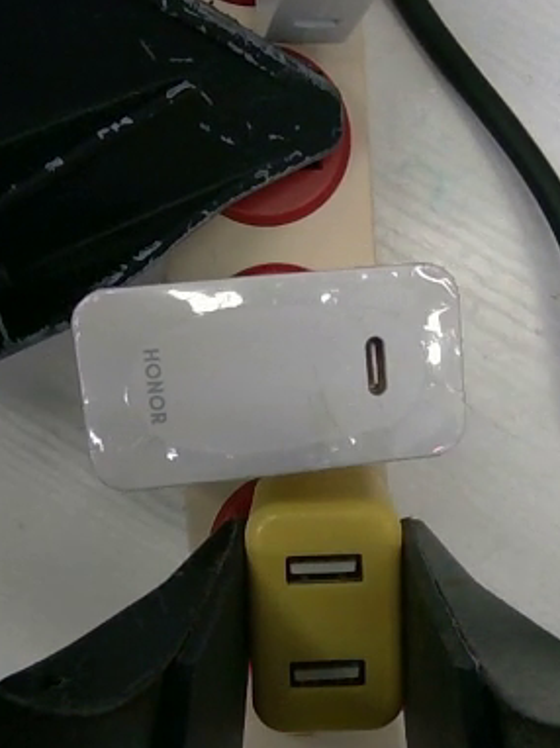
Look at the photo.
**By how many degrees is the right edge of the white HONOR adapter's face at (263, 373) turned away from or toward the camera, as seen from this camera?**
2 degrees toward

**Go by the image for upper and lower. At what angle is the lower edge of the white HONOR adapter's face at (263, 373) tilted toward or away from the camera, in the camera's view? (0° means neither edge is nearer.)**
5 degrees away

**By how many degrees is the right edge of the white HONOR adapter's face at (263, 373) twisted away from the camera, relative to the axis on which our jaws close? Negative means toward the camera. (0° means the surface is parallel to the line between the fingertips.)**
3

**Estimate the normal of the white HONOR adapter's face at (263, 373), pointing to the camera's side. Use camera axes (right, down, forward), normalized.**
x=-0.01, y=0.09, z=-1.00

